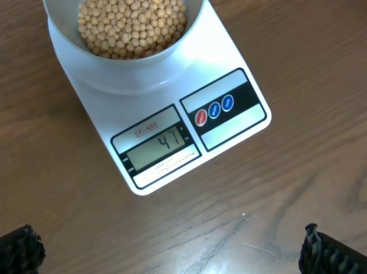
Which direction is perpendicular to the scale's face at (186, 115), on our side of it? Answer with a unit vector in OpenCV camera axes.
x=0.11, y=-0.05, z=-0.99
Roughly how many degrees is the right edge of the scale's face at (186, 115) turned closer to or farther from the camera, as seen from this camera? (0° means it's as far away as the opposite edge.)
Farther by 7°.
